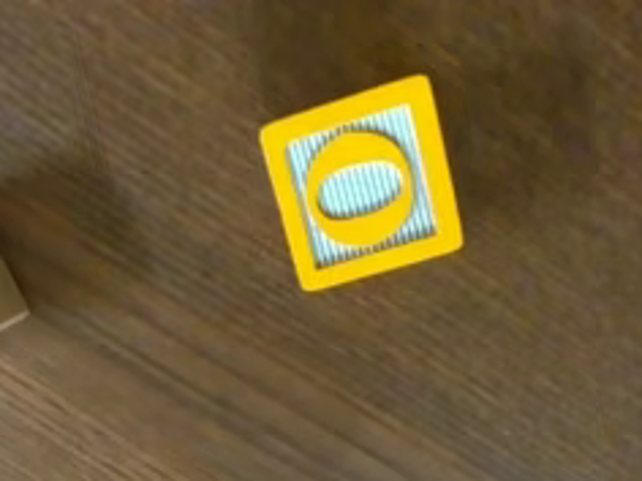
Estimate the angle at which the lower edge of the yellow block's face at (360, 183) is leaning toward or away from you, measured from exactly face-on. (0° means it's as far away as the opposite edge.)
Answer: 1 degree away
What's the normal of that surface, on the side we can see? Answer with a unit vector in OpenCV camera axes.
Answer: x=-0.01, y=0.08, z=-1.00
